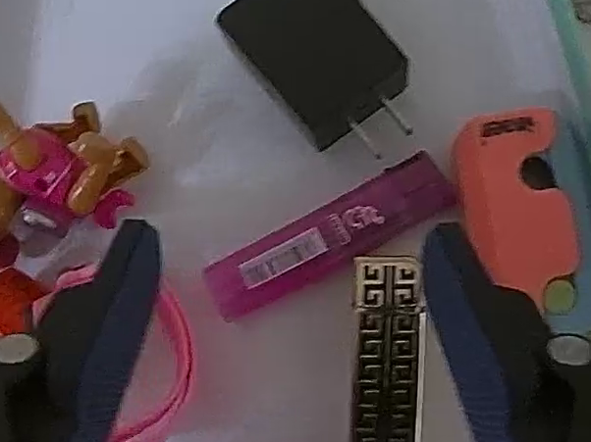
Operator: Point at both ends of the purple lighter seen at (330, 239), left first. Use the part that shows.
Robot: (214, 301) and (444, 172)
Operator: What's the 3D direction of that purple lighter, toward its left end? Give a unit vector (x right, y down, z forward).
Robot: [-0.87, 0.49, 0.05]
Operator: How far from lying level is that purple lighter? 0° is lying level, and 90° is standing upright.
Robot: 1 deg
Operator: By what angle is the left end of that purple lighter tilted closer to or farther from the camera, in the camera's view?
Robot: 1 deg farther
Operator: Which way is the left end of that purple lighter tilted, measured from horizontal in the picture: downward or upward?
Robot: down
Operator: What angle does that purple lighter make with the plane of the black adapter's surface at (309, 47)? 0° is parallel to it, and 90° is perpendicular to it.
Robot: 2 deg
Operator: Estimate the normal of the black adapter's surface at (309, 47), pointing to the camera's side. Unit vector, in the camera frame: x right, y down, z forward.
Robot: [-0.08, -0.11, -0.99]
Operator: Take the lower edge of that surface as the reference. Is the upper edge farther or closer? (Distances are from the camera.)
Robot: farther
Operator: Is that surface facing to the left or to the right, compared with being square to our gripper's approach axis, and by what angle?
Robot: 7 deg left
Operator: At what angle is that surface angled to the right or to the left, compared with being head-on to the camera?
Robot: 4 deg left
